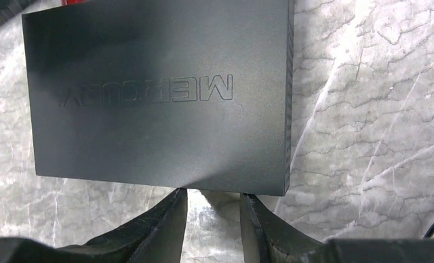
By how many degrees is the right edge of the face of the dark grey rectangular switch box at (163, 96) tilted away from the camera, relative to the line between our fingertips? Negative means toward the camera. -18
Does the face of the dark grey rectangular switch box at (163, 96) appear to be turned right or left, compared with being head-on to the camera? left
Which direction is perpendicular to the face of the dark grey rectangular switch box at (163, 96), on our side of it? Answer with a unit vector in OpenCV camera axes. x=-0.33, y=0.04, z=-0.94
